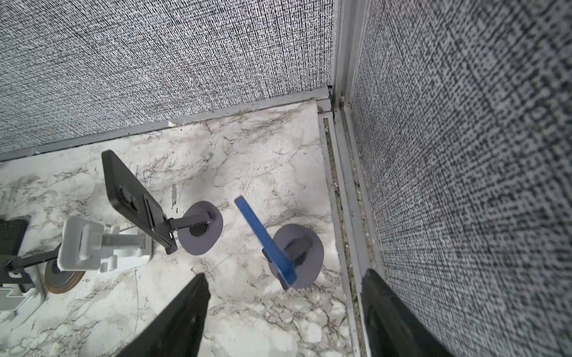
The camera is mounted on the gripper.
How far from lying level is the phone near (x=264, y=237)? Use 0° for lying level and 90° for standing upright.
1°

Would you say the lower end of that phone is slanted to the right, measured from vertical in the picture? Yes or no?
Yes

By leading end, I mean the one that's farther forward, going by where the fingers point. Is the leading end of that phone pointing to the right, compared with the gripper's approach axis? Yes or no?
No

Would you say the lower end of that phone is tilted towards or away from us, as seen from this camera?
Towards

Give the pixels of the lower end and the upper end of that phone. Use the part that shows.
(x=295, y=281) and (x=237, y=197)

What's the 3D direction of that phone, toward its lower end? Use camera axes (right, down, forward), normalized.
(0.63, 0.70, -0.33)

